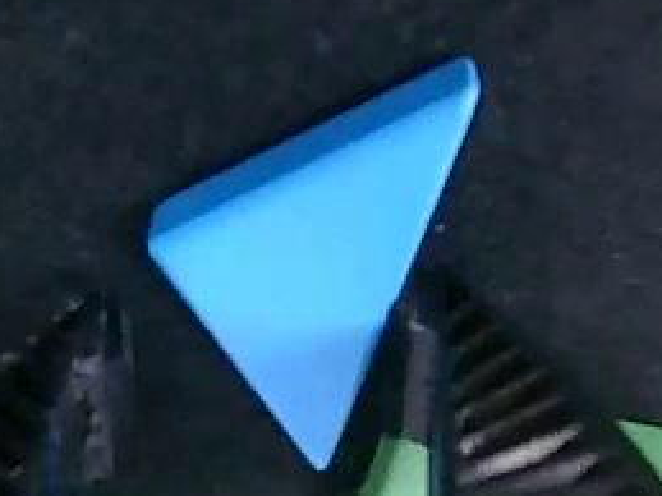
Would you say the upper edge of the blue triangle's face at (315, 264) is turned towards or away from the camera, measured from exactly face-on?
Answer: Towards the camera.
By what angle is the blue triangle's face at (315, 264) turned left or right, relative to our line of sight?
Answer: 4 degrees right.
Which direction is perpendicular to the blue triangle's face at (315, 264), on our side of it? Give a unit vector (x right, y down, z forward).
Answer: (0.07, 0.60, -0.80)
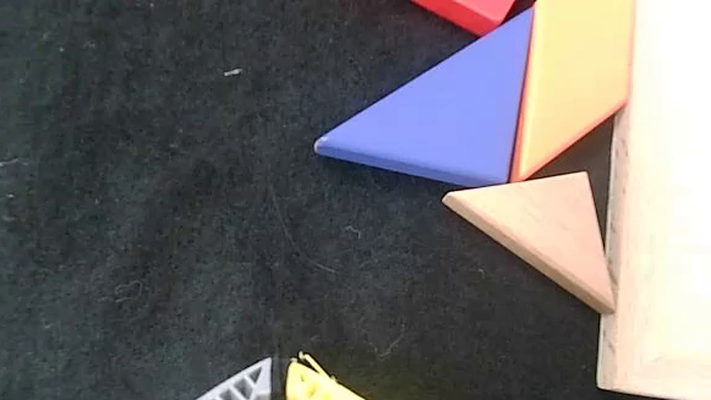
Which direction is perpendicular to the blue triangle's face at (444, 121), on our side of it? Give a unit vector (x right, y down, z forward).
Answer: (0.11, -0.27, -0.96)
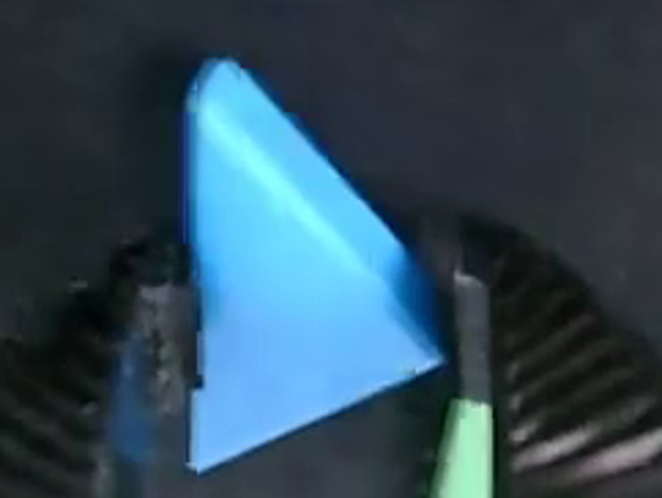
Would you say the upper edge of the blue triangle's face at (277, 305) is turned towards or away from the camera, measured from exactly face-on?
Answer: Towards the camera.
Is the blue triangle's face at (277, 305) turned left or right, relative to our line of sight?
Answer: Left.
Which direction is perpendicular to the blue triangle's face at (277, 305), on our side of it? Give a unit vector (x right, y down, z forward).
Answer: (-0.16, 0.66, -0.73)
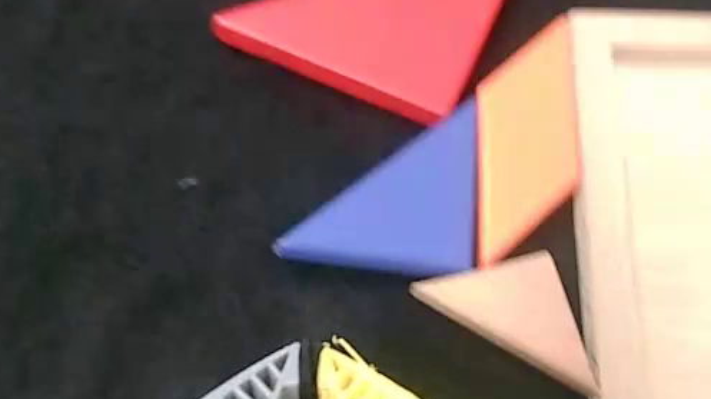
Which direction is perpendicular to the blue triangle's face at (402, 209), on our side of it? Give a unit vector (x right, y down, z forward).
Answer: (0.05, -0.38, -0.92)
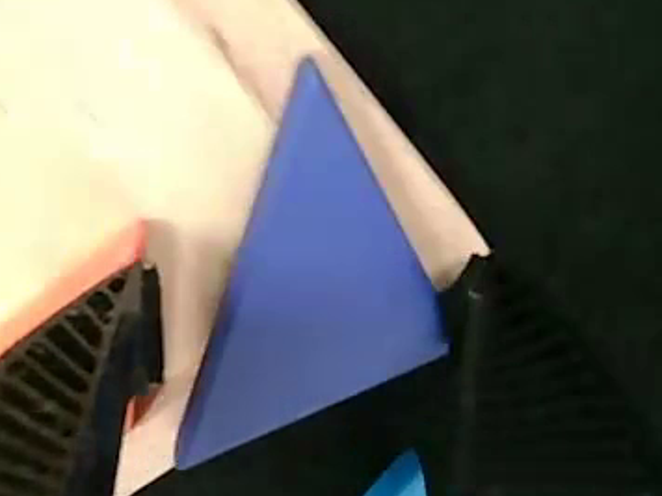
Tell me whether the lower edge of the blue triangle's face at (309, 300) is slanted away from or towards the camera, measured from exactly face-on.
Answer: Away from the camera.
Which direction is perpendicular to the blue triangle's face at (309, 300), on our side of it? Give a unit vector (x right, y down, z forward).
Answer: (0.14, 0.45, -0.88)
